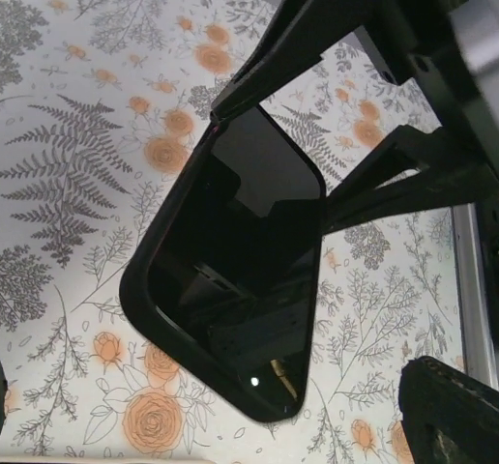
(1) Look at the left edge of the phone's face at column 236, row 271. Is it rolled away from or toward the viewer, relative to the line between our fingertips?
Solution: Toward the viewer
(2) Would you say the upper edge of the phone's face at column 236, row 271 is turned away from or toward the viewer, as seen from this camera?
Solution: Away from the viewer
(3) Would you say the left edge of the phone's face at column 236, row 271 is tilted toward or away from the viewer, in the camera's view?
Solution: Toward the viewer
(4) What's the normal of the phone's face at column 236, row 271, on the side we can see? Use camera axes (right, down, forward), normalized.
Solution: [0.71, -0.45, -0.54]
